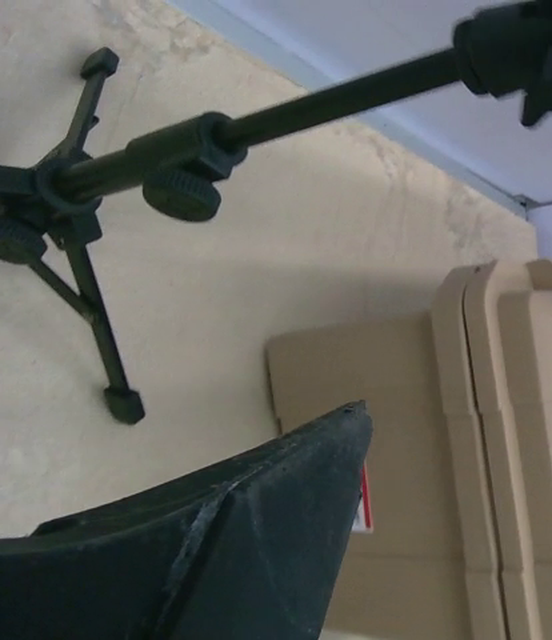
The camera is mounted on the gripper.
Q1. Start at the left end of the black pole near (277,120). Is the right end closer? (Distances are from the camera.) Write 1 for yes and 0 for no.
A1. 1

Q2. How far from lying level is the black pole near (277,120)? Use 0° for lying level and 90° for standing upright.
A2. 86°

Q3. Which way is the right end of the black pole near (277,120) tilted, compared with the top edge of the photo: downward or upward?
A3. upward

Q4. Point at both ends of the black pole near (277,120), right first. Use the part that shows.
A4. (460,66) and (52,185)

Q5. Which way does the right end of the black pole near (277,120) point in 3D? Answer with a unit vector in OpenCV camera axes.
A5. (0.72, -0.14, -0.68)

